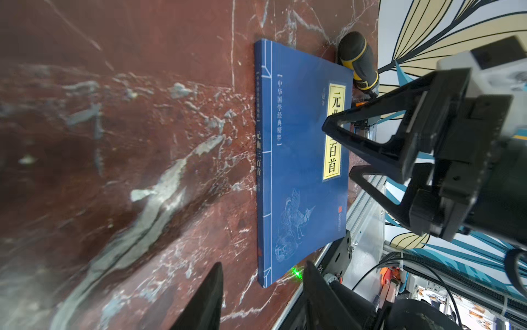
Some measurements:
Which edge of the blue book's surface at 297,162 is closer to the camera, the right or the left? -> Left.
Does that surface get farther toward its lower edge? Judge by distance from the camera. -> Yes.
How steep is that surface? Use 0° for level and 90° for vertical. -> 3°.
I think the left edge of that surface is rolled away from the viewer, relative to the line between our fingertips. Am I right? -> No.
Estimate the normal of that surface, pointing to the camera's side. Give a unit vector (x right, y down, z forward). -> x=0.64, y=0.18, z=-0.75
